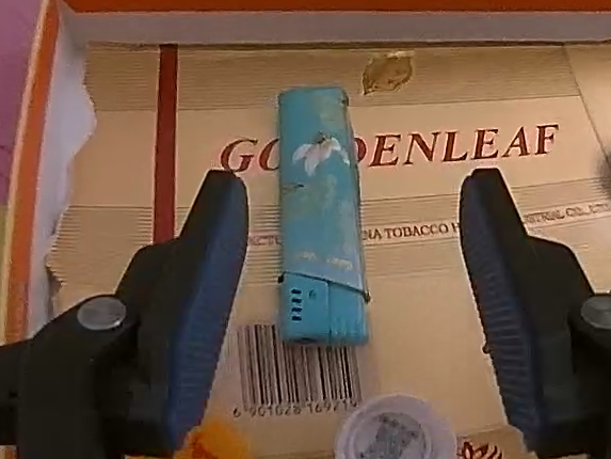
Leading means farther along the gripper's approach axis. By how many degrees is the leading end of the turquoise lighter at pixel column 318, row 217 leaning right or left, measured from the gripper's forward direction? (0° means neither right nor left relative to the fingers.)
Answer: Left by 5 degrees.
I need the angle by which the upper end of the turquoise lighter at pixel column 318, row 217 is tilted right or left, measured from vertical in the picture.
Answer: Left by 3 degrees.
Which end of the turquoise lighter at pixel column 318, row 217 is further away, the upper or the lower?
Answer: Upper.
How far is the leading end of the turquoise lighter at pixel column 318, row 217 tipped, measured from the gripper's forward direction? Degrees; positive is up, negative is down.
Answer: 32
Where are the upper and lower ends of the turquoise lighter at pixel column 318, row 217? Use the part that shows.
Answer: column 311, row 86 and column 326, row 347
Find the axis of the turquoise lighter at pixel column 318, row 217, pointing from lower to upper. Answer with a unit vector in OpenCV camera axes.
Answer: x=-0.04, y=-0.91, z=0.42
